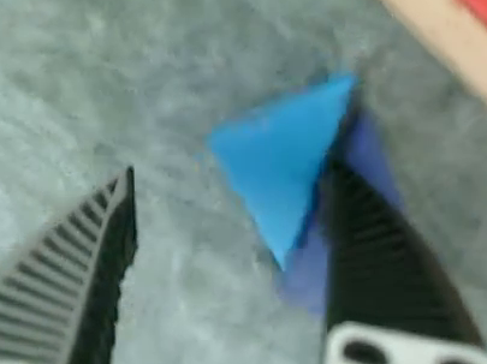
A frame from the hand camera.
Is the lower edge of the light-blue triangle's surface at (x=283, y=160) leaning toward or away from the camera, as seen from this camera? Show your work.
Normal (right, down, forward): (-0.02, 0.35, -0.94)
Result: away
